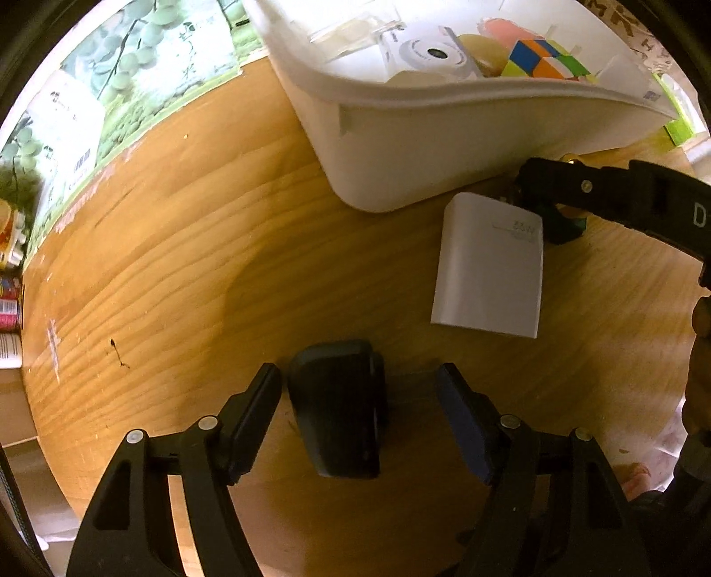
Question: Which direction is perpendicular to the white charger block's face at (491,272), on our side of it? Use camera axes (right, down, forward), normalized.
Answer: [-0.03, -0.09, -1.00]

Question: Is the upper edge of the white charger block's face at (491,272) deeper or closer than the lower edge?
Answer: Deeper.

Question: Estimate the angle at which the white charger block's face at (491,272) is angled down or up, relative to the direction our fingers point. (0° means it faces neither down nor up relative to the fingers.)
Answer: 19° up.

